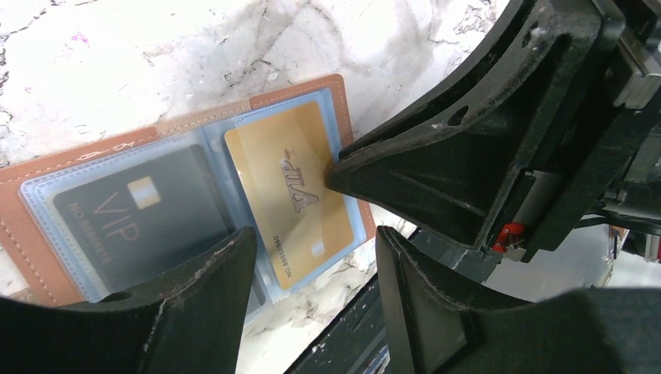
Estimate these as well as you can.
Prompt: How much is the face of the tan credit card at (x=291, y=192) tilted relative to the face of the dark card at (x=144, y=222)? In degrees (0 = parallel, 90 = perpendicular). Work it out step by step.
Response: Normal (right, down, forward): [0.62, 0.16, -0.77]
Other normal: [0.62, 0.16, -0.77]
Result: 0°

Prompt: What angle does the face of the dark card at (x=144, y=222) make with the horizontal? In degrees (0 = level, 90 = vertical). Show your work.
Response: Normal (right, down, forward): [0.62, 0.16, -0.77]
Up: [0.61, 0.17, -0.77]
Result: 1°

